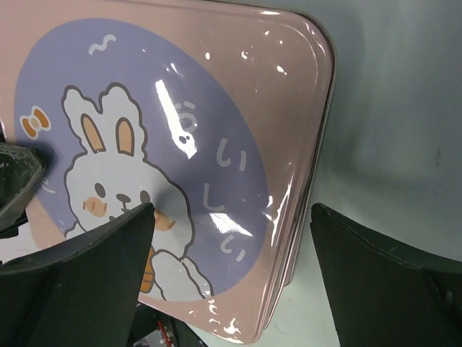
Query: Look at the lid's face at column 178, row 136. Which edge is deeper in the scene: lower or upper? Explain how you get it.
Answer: Normal (right, down, forward): x=-0.40, y=0.30, z=-0.86
Result: the lower edge
